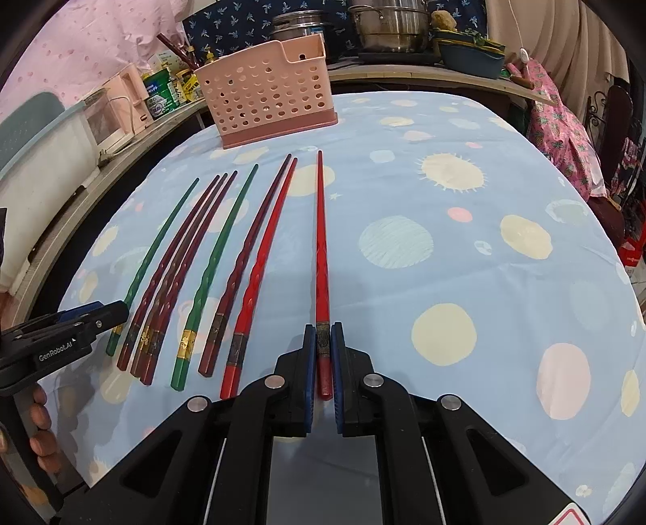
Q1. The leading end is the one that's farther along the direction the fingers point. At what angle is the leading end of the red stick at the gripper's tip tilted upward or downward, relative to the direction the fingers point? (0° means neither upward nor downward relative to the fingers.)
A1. 36 deg up

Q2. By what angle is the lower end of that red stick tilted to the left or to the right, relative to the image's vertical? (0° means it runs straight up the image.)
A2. 1 deg right

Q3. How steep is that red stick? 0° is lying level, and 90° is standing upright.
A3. 1 deg

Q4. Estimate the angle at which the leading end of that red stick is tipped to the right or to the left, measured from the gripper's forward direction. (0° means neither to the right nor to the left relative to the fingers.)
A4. 2 deg left

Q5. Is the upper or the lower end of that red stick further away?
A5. Upper

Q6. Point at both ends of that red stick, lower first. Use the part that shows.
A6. 324,400 and 319,150

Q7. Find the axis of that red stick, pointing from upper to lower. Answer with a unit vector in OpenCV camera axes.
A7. (0.02, 0.75, -0.66)

